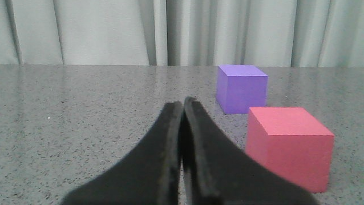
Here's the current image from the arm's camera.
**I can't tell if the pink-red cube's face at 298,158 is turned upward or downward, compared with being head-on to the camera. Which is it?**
Down.

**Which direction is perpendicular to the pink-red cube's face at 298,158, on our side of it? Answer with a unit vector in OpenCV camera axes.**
x=0.04, y=0.38, z=-0.92

